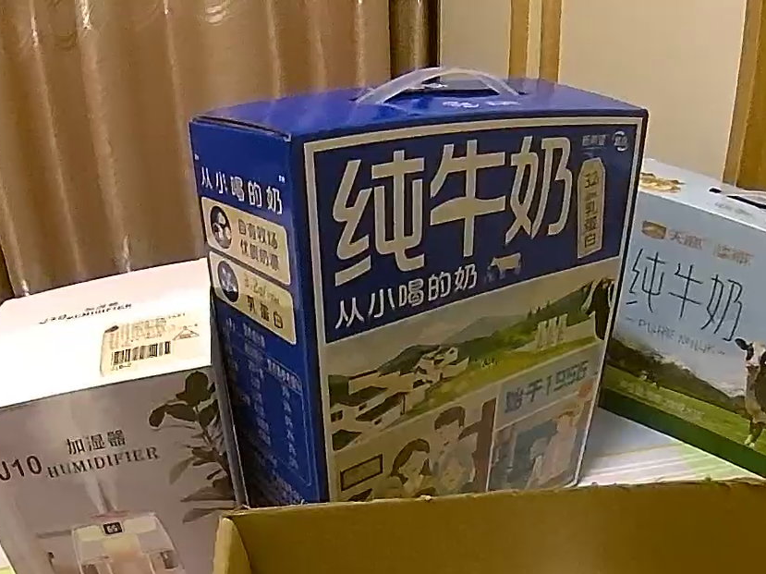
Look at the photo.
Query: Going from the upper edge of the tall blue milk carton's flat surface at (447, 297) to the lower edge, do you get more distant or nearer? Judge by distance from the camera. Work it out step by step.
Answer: Normal (right, down, forward): (0.60, 0.31, -0.74)
Result: More distant
